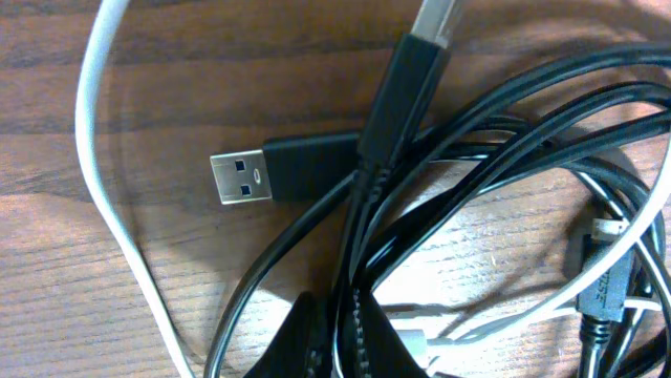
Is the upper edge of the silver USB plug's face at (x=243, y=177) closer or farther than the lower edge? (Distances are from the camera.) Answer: Closer
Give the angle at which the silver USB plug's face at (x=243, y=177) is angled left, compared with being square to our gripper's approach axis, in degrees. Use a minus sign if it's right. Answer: -1
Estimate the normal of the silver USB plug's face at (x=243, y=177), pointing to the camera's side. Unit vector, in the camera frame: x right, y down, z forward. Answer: x=0.02, y=0.40, z=-0.92
